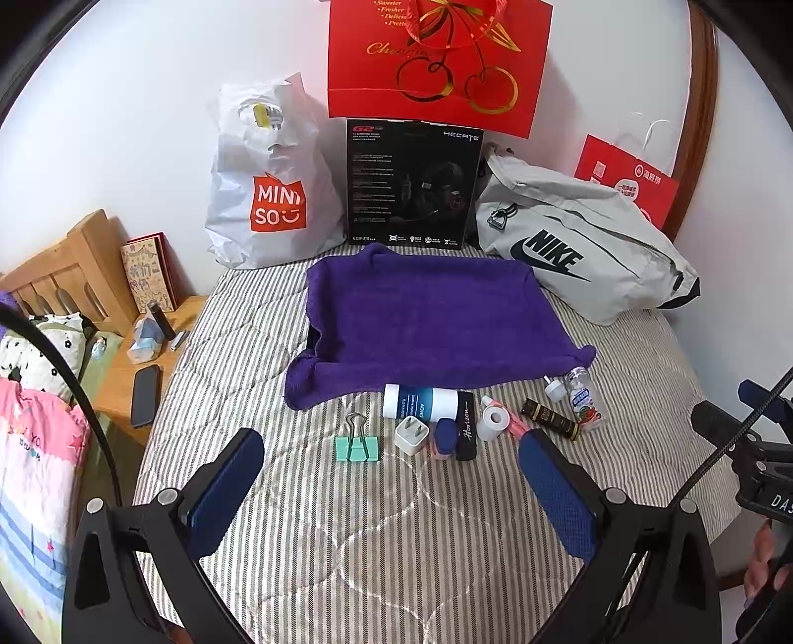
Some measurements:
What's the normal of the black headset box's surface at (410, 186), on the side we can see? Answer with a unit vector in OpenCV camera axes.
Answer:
(0.02, 0.72, -0.69)
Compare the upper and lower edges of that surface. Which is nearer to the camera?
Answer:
Upper.
